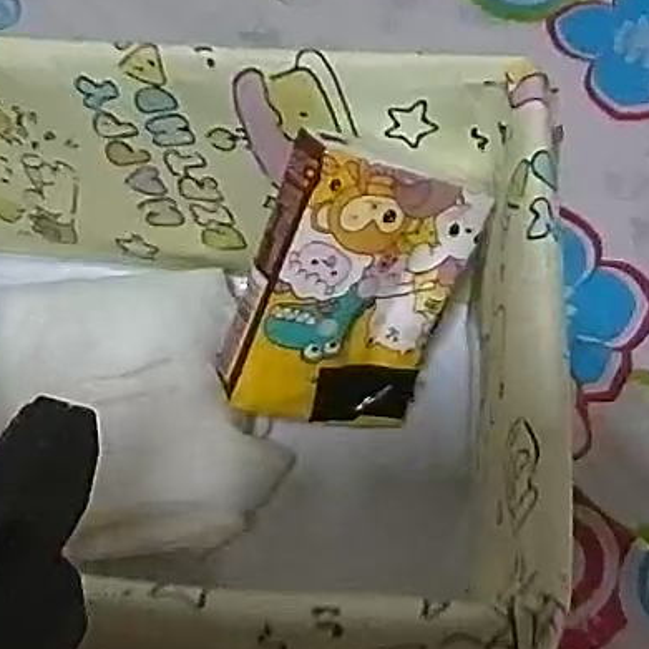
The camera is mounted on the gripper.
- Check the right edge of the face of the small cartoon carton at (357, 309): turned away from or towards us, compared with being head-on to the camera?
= Away from us
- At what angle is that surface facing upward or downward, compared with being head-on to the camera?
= Downward by 29 degrees
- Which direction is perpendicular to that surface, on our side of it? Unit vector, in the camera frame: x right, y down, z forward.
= (0.37, 0.46, -0.81)
